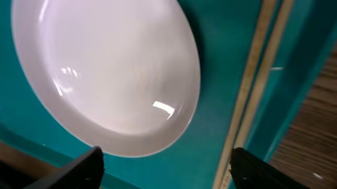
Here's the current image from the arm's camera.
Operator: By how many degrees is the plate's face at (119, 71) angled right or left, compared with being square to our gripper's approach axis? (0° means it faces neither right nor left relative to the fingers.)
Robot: left by 19 deg
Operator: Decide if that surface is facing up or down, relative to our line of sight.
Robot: down
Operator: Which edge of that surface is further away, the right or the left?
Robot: left
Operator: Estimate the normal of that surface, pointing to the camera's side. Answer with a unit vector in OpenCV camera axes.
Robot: x=-0.32, y=0.39, z=-0.87
